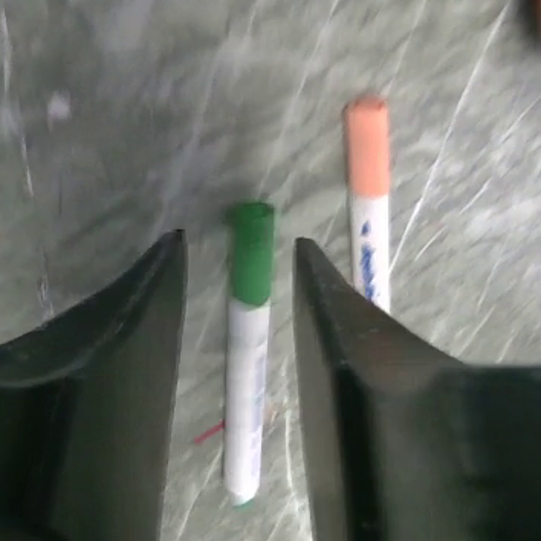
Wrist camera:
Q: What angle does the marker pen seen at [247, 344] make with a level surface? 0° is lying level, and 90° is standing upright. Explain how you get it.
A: Ends: lower [240, 505]; upper [253, 202]
Axis, upper to lower (right, down, forward): [-0.05, 0.80, 0.59]
Up: [0.56, 0.49, -0.67]
Result: 1 degree
